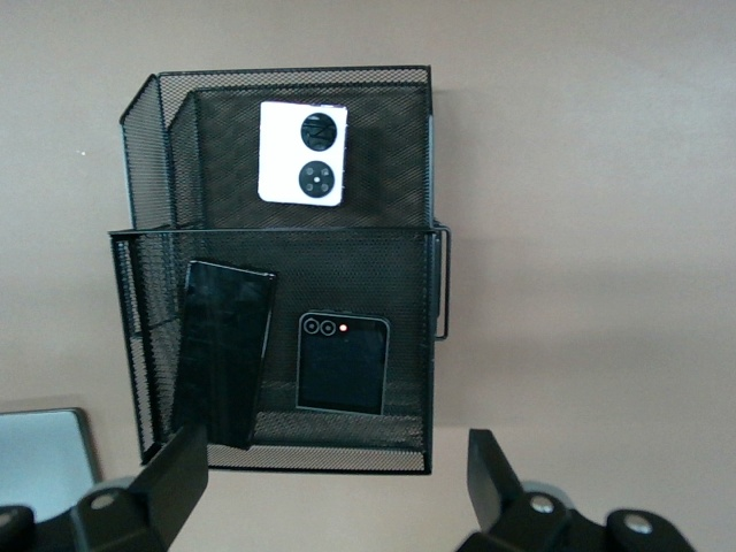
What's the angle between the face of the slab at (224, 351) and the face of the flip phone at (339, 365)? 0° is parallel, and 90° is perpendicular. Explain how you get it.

Normal (right, down, forward): x=-0.12, y=0.18, z=-0.98
Other normal: x=-0.12, y=0.12, z=-0.99
Result: 3 deg.

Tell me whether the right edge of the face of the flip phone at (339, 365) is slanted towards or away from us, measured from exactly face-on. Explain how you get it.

Normal (right, down, forward): x=-0.12, y=0.12, z=-0.99
Result: Towards.

